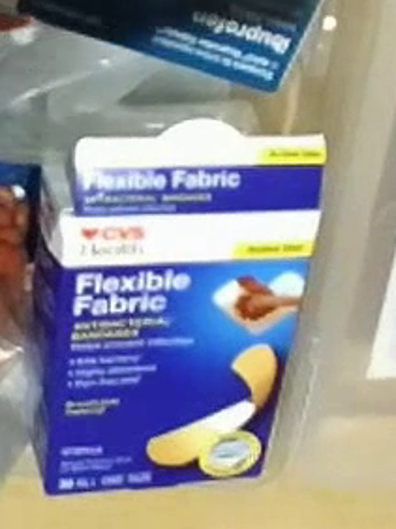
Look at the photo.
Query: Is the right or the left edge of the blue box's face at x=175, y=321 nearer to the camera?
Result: Left.
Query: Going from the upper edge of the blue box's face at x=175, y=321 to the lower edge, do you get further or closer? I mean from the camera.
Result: Further.
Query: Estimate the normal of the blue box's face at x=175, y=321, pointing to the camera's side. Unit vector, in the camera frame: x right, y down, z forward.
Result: [0.29, 0.59, -0.75]
